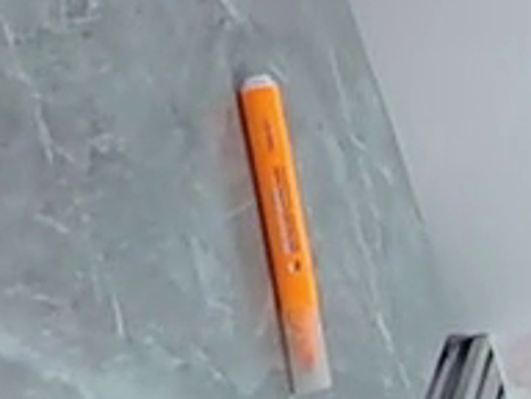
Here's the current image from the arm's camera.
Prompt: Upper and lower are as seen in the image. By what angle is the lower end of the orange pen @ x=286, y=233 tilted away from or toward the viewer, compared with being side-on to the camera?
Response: 7 degrees toward.

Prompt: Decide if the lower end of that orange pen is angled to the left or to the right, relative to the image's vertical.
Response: Right.

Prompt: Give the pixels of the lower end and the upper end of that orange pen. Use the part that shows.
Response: x=312, y=391 and x=256, y=74

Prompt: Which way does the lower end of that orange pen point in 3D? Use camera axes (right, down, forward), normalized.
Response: (0.18, 0.97, -0.16)

